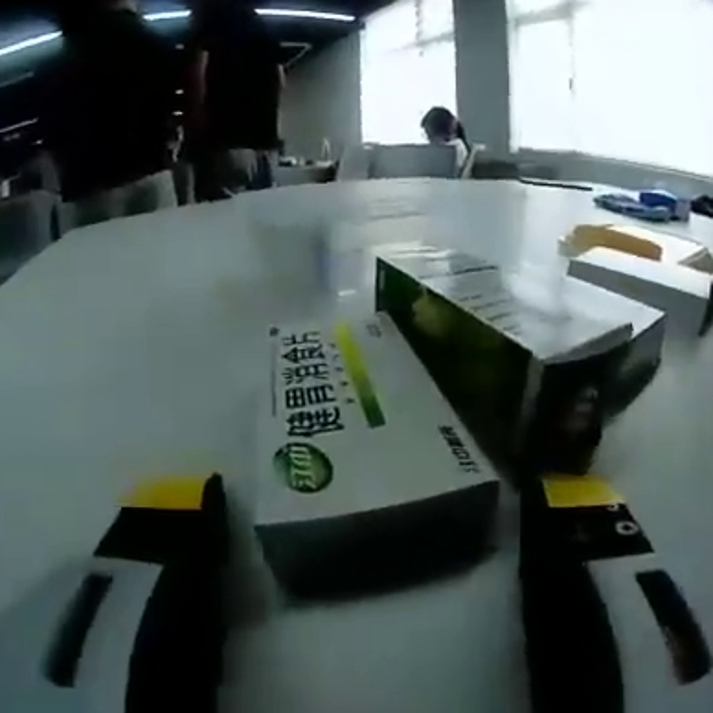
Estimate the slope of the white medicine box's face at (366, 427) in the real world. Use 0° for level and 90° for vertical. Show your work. Normal (right, down, forward): x=-0.05, y=-0.86, z=-0.50
Up: x=-0.04, y=-0.87, z=-0.50
Result: 1 deg
